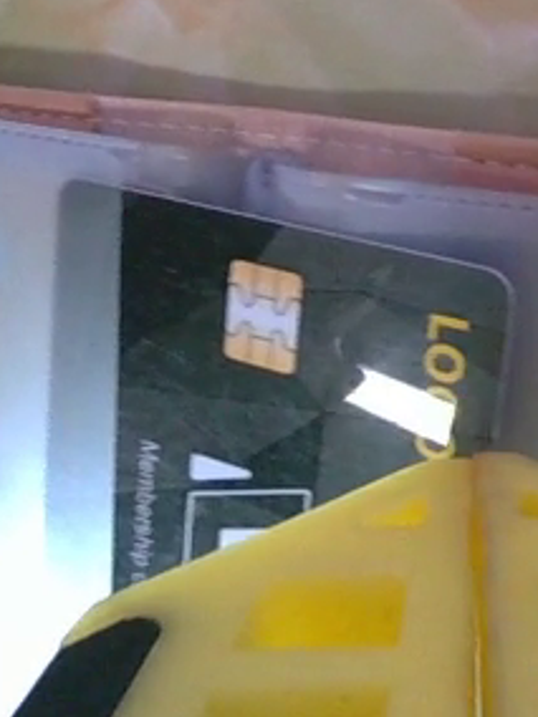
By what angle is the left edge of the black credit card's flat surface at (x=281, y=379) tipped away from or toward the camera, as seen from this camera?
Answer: away by 28 degrees
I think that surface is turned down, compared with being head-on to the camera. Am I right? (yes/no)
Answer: yes
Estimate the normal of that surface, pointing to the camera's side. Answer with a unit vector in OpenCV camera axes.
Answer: (-0.46, 0.27, -0.85)
